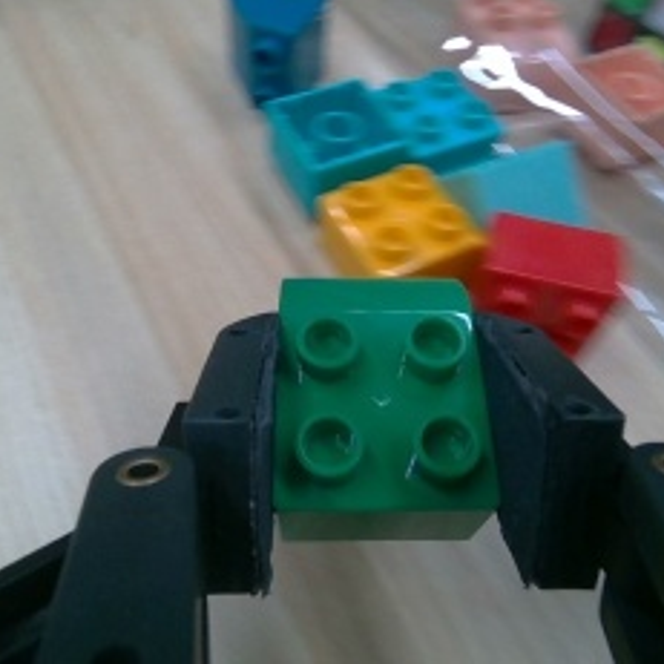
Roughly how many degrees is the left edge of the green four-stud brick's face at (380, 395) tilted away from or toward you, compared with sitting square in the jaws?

3° toward

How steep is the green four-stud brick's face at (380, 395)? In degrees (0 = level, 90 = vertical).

4°

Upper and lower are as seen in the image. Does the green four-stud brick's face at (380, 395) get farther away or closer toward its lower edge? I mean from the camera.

closer

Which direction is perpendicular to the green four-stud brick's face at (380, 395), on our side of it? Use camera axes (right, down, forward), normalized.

[0.06, -0.48, -0.87]

